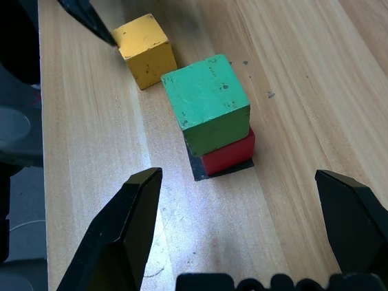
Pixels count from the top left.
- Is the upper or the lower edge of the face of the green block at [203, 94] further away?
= the upper edge
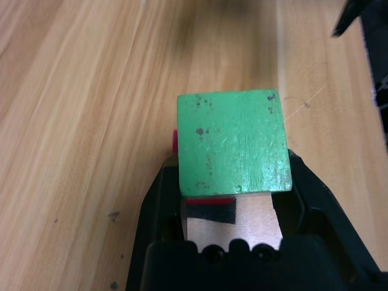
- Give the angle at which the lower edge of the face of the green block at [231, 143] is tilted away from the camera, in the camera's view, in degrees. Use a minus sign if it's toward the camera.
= -14
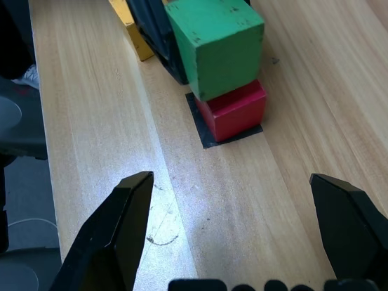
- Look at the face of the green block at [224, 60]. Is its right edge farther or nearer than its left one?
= farther
